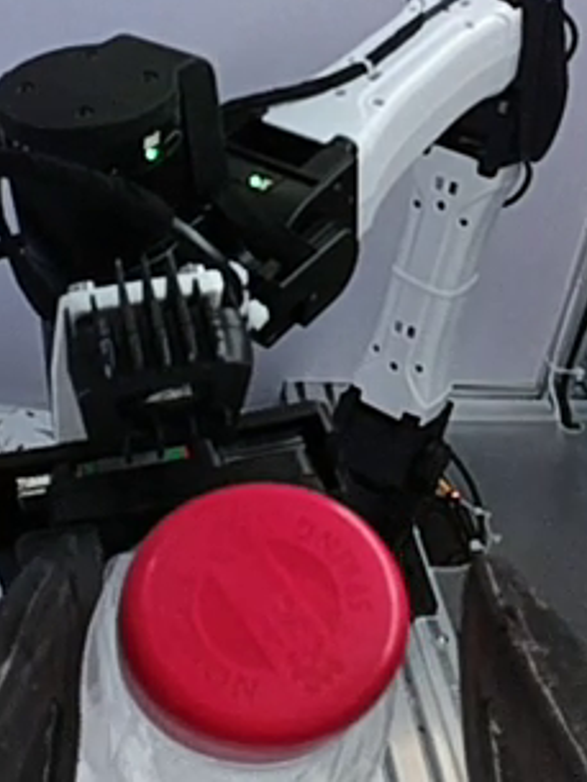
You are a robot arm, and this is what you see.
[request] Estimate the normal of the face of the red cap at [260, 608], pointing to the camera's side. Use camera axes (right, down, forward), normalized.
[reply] (0.08, -0.44, -0.90)
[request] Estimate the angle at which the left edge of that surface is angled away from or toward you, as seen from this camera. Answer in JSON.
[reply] {"direction": "toward", "degrees": 3}
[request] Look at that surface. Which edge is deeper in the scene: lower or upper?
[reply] the upper edge
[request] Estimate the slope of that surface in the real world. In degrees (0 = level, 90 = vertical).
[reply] 29 deg
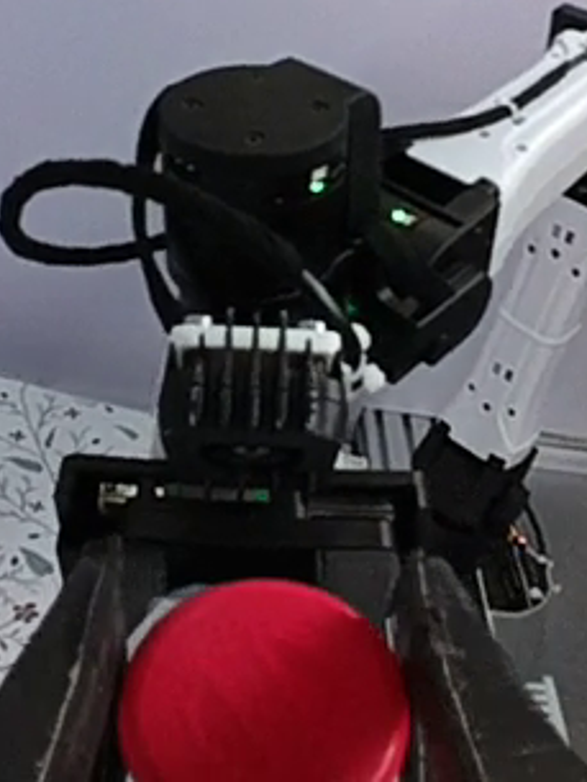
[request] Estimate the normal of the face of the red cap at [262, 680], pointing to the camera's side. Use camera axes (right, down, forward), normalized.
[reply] (0.09, -0.58, -0.81)
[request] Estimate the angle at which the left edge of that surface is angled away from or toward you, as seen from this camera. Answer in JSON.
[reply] {"direction": "toward", "degrees": 4}
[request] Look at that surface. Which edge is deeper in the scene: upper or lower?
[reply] the upper edge
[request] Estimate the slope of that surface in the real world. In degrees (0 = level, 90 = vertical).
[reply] 21 deg
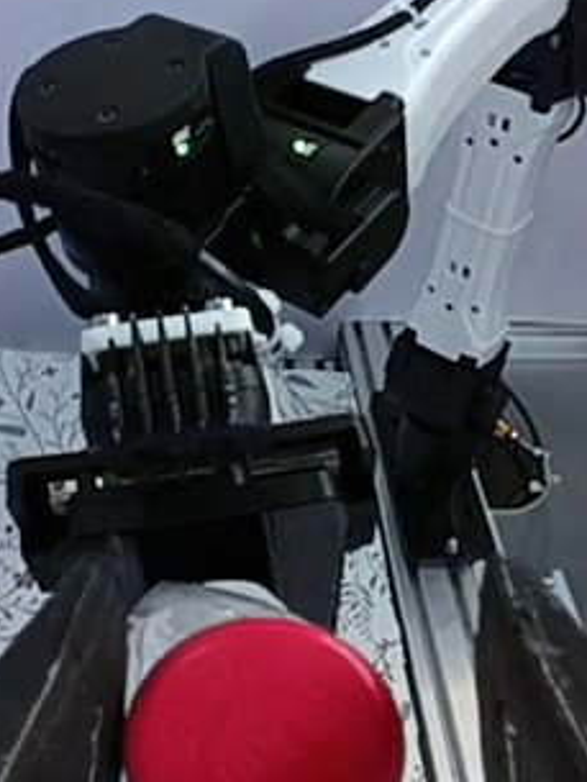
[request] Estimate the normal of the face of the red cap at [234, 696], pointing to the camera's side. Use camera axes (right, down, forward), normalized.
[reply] (0.11, -0.33, -0.94)
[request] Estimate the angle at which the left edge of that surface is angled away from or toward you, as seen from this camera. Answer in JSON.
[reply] {"direction": "toward", "degrees": 3}
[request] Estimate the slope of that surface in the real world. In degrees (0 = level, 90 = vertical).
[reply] 31 deg
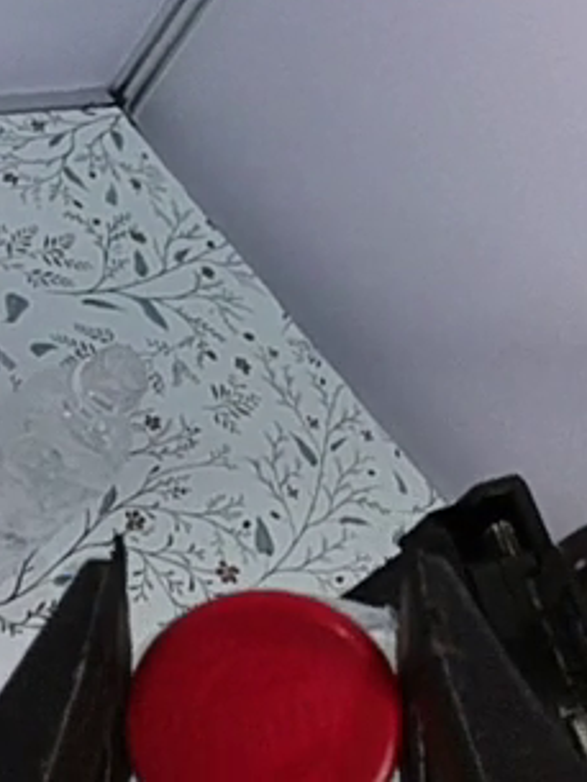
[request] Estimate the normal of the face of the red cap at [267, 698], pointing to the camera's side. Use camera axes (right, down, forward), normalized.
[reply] (0.03, -0.31, -0.95)
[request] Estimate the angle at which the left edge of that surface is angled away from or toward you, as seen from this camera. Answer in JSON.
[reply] {"direction": "none", "degrees": 0}
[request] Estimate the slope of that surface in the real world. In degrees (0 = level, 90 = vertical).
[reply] 41 deg
